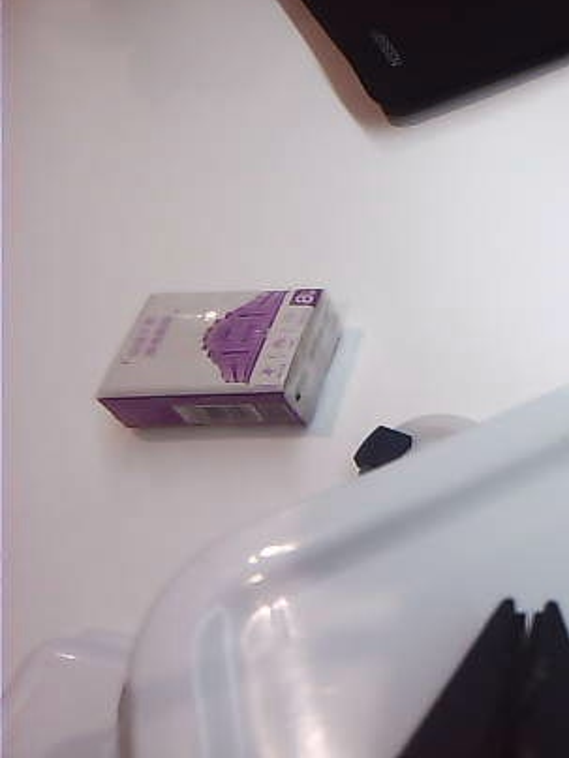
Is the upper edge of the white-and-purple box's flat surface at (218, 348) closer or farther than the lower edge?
farther
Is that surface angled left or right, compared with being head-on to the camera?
left
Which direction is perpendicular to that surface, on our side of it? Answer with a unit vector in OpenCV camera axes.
x=-0.35, y=-0.60, z=-0.71
